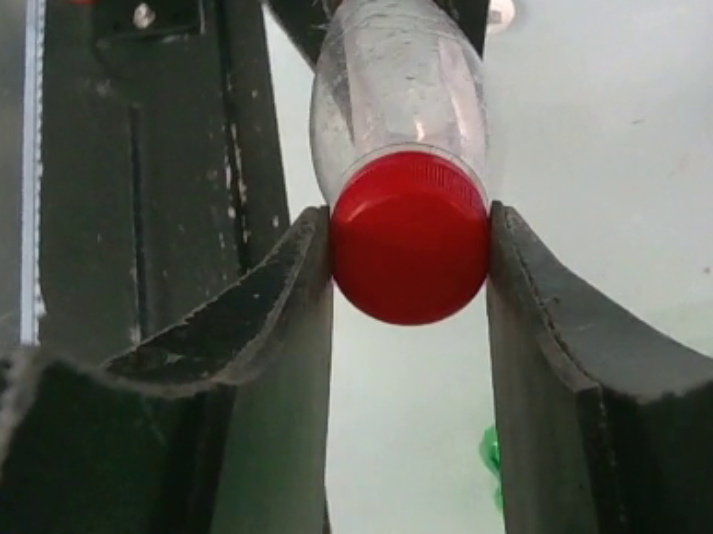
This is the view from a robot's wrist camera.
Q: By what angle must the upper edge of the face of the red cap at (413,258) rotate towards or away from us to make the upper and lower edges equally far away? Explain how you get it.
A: Normal (right, down, forward): x=-0.03, y=0.43, z=-0.90
Result: Turn it away from us by 25 degrees.
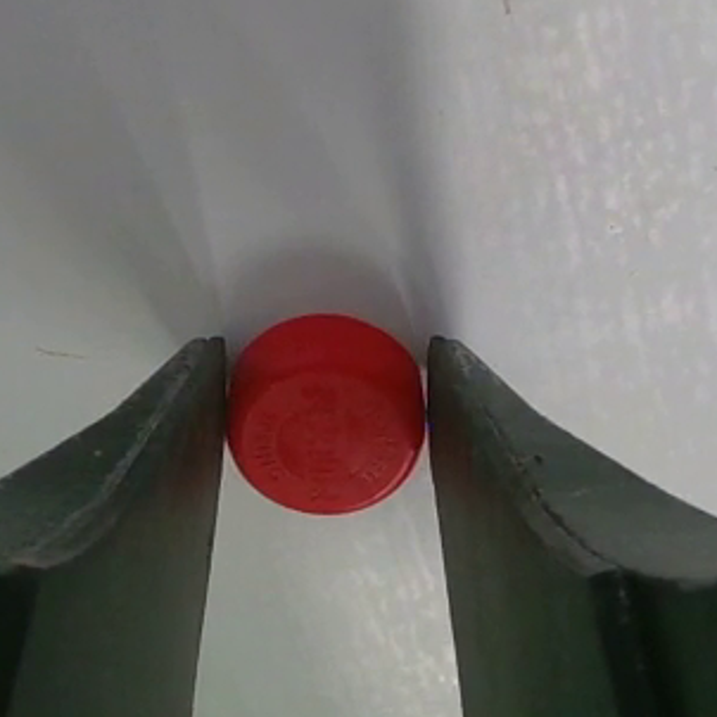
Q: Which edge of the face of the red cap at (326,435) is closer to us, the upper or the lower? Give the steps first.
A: Normal (right, down, forward): x=0.02, y=0.48, z=-0.88
Result: The upper edge.
